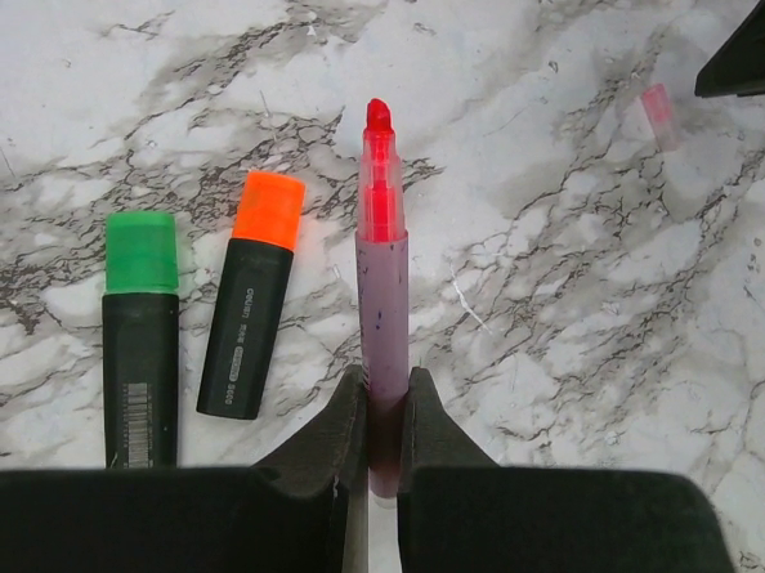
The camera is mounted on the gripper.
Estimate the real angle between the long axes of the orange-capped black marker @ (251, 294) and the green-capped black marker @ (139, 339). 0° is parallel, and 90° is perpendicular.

12°.

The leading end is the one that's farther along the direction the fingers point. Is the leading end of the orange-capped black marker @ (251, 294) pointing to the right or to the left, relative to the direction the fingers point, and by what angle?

9° right.

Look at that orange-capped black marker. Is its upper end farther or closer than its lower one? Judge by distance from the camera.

Farther.

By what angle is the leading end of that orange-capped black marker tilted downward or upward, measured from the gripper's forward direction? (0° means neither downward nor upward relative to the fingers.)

30° up.

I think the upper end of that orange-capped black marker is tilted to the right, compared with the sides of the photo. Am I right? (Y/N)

Y

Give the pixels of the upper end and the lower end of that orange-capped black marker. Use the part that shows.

(275, 173) and (227, 417)

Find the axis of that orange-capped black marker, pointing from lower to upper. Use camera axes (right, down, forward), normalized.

x=0.14, y=-0.96, z=0.23

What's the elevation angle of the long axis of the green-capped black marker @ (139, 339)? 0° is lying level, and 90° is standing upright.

3°.

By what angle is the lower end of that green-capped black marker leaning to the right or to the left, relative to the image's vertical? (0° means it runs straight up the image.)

0°.

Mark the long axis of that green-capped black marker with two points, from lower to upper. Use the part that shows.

(139, 469) and (139, 210)

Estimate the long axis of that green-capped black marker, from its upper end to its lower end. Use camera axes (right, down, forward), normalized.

x=0.06, y=0.98, z=-0.19

